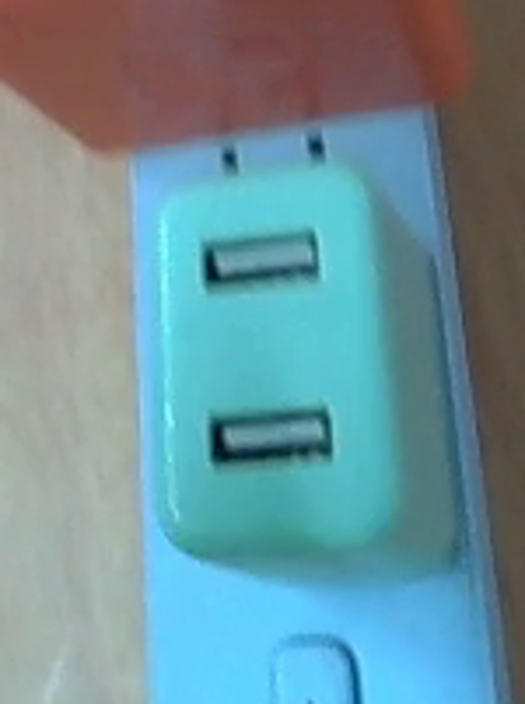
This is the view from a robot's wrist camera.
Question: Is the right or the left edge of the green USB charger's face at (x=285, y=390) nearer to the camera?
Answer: Right.

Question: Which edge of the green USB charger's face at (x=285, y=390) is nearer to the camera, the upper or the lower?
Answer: Lower.

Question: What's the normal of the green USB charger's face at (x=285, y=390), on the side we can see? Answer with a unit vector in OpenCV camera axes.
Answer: x=-0.25, y=-0.17, z=-0.95

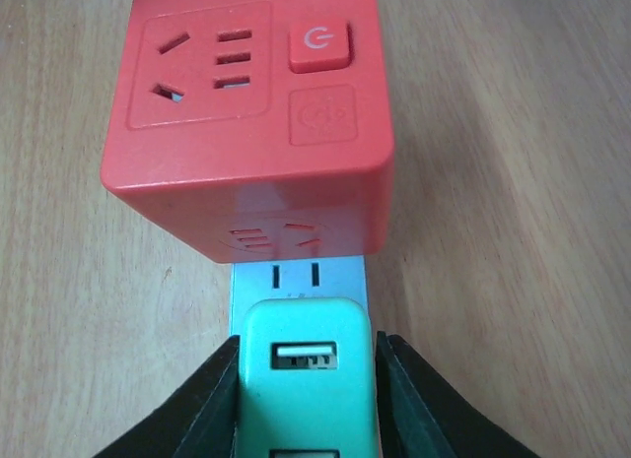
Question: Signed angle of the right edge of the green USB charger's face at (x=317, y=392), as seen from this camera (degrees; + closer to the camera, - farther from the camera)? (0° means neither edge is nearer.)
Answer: 6

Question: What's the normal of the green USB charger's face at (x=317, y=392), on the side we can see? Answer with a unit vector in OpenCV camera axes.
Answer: x=-0.11, y=-0.25, z=-0.96

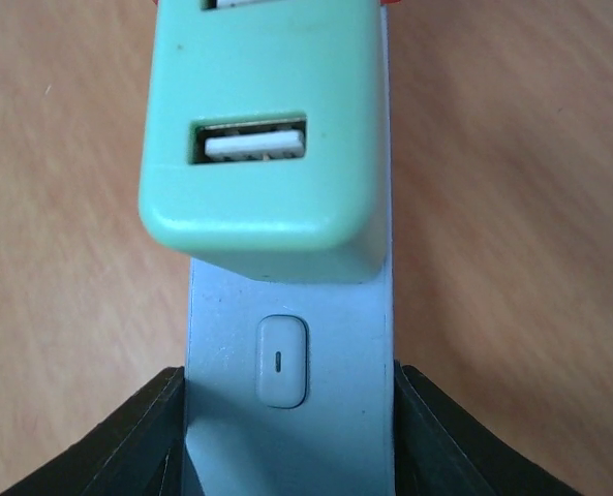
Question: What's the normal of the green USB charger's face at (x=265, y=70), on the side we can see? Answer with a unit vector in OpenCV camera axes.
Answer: x=-0.14, y=-0.17, z=-0.98

